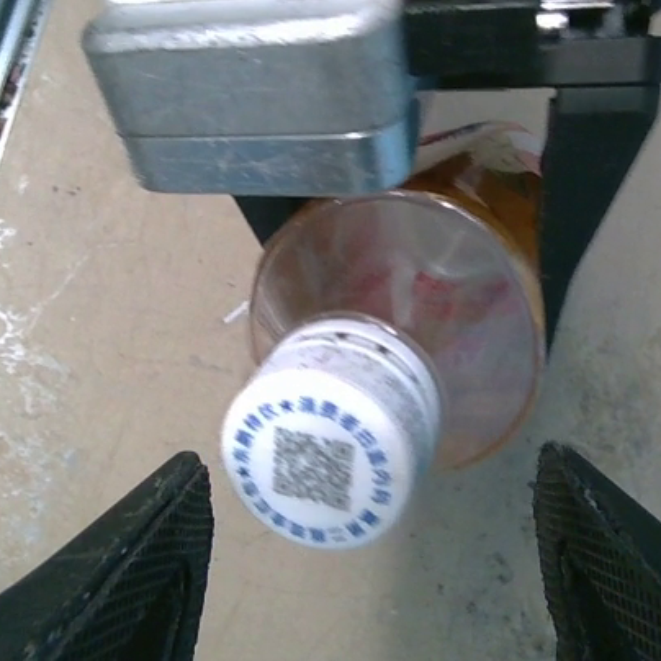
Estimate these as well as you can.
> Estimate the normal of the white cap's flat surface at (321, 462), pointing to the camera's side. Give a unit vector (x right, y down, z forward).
x=-0.30, y=0.34, z=-0.89
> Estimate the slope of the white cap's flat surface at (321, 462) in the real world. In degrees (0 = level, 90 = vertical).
45°.
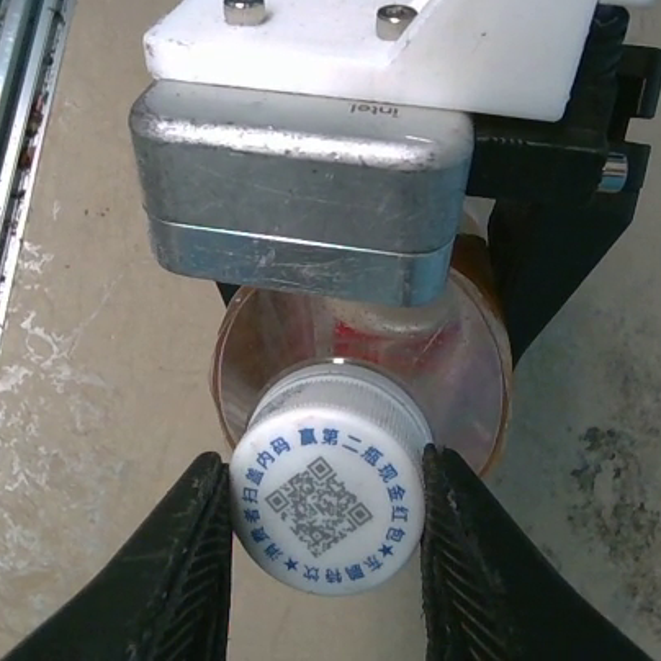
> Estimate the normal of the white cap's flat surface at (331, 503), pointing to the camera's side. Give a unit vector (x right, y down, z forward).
x=-0.10, y=0.31, z=-0.94
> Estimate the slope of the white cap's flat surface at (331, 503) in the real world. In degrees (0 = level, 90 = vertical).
33°.
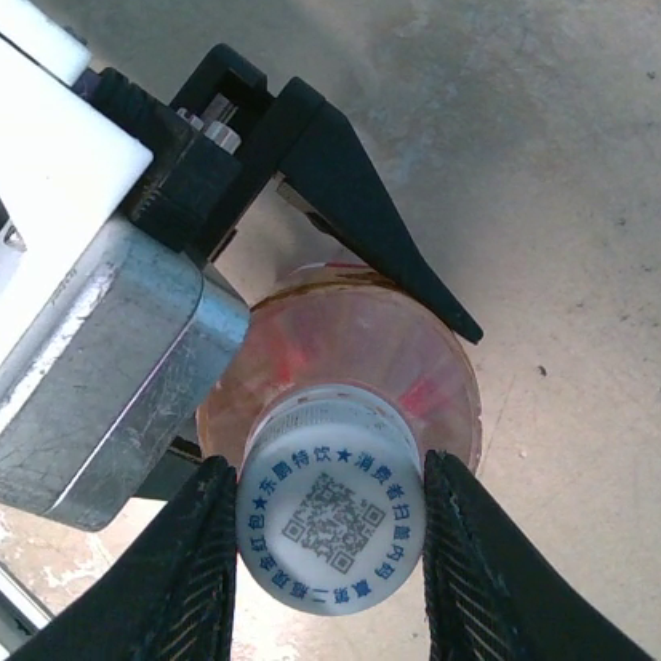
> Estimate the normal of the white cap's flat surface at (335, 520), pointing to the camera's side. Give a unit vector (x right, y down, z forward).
x=0.03, y=0.12, z=-0.99
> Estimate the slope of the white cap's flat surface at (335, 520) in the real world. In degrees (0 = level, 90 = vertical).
2°.
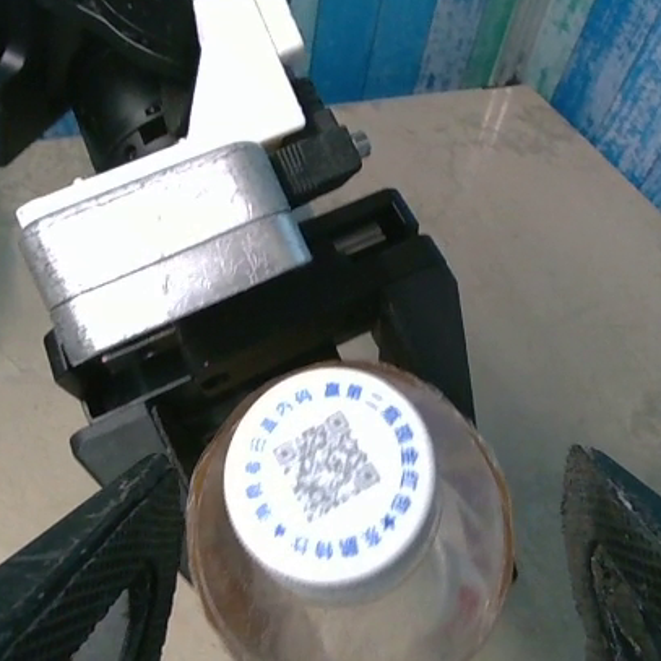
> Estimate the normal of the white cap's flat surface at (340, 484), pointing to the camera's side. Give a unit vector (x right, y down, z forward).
x=-0.07, y=-0.43, z=-0.90
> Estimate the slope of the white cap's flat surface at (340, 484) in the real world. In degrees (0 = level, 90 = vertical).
16°.
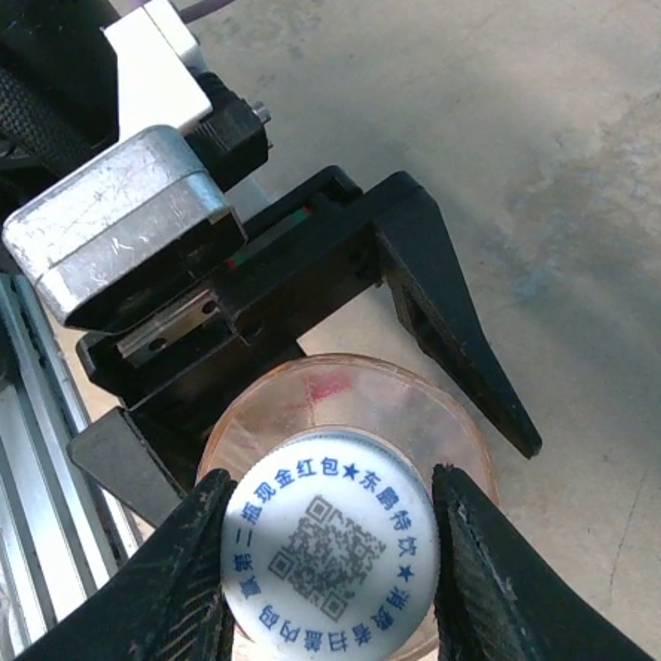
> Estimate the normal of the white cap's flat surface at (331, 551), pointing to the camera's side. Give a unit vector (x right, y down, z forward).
x=-0.11, y=-0.12, z=-0.99
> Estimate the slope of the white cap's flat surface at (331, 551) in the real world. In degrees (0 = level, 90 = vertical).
19°.
